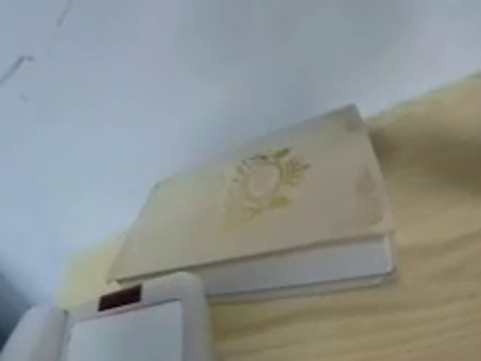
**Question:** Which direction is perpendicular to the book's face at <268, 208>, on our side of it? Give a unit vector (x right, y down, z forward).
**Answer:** [-0.44, -0.75, -0.50]

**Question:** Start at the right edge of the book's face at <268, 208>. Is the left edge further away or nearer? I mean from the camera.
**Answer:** further away

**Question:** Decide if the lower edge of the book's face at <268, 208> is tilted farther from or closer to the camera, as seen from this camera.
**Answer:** closer to the camera

